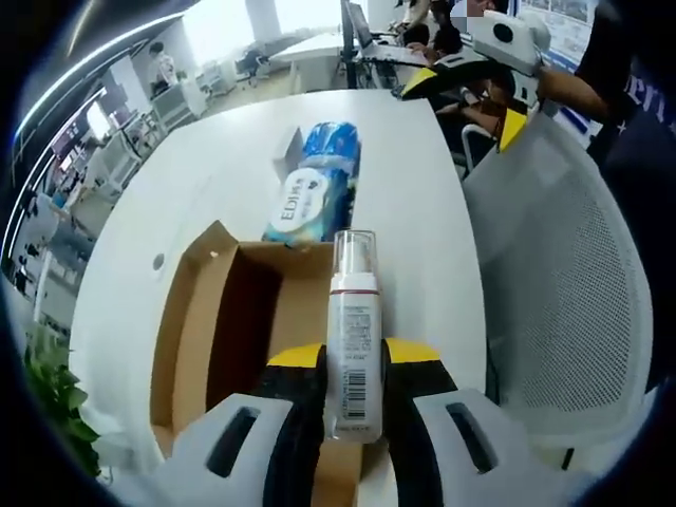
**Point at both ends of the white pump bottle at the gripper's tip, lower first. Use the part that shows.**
(355, 444) and (353, 230)

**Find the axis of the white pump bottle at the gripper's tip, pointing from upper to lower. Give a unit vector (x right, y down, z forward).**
x=-0.02, y=0.85, z=-0.53

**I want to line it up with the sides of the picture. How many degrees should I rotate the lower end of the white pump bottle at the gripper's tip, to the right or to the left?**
turn it left by 1 degree

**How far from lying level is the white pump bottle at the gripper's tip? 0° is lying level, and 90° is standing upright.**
3 degrees

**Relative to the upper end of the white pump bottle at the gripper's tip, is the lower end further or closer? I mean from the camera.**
closer

